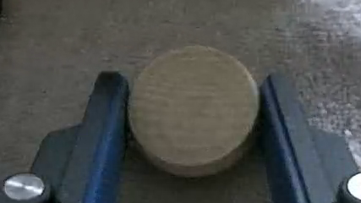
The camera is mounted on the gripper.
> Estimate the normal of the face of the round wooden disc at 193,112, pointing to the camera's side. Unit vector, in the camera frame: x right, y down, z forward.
(-0.15, -0.33, -0.93)
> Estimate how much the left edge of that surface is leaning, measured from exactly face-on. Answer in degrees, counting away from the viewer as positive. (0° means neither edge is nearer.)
8
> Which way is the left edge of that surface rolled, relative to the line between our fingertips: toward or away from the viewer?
away from the viewer
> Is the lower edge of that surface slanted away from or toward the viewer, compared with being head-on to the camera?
toward the viewer
